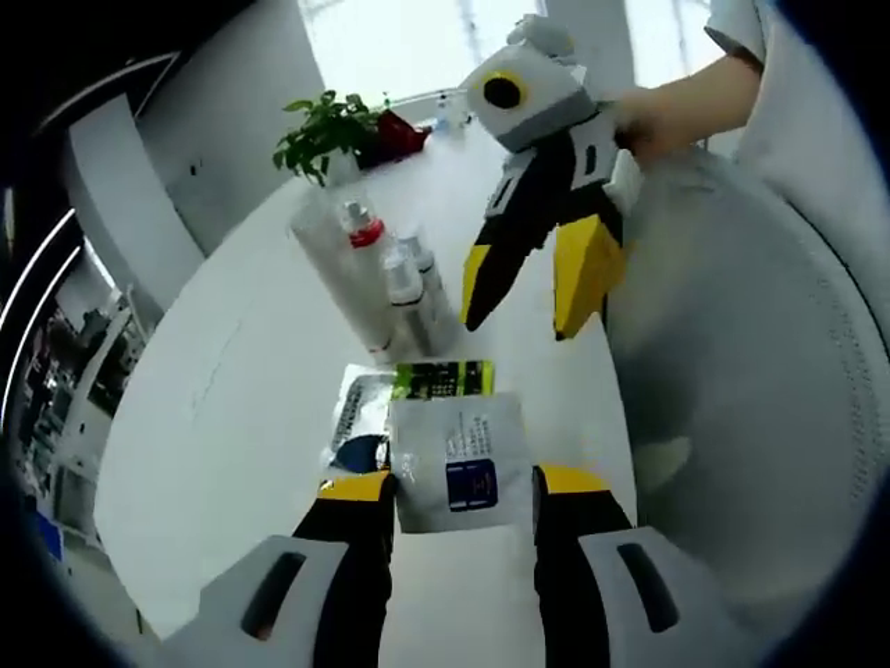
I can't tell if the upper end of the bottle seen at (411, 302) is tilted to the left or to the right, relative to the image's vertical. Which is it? Left.
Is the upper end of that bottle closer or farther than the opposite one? Closer.
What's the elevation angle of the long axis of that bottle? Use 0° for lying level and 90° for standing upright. 85 degrees.
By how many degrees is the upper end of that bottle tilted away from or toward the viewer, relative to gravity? 4 degrees away.
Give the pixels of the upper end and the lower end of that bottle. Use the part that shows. (393, 246) and (430, 356)
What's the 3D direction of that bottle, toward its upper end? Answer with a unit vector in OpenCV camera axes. x=-0.19, y=-0.70, z=-0.69
